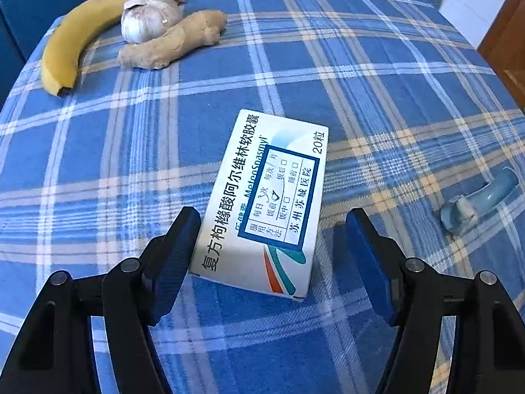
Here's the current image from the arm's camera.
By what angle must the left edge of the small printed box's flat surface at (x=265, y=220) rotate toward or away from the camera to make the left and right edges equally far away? turn it 4° away from the camera
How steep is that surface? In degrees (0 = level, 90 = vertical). 4°
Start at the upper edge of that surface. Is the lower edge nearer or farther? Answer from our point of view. nearer
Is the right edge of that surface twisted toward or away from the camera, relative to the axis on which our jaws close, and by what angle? 5° away from the camera
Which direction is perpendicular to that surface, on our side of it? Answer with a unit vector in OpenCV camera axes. [0.05, -0.29, -0.95]
